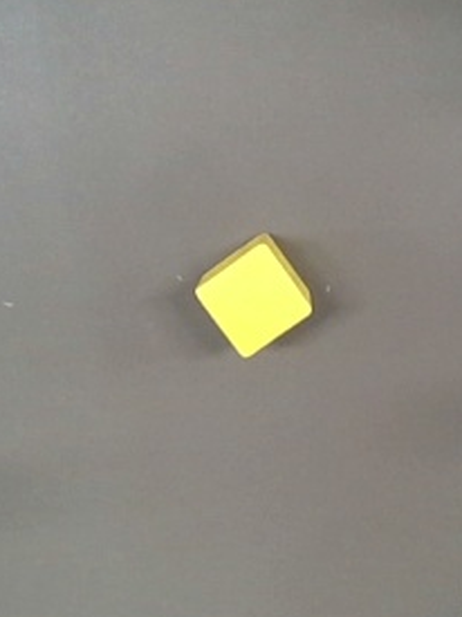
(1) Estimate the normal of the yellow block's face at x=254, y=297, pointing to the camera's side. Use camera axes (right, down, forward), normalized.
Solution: [-0.06, 0.19, -0.98]
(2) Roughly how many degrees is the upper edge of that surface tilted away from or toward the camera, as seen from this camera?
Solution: Toward by 10°
